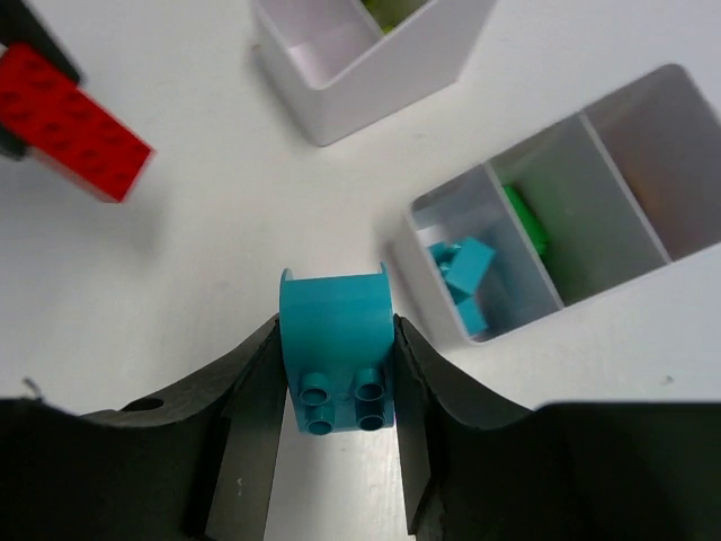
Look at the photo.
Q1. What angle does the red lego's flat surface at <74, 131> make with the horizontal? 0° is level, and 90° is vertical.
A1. 53°

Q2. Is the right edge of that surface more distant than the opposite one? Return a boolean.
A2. true

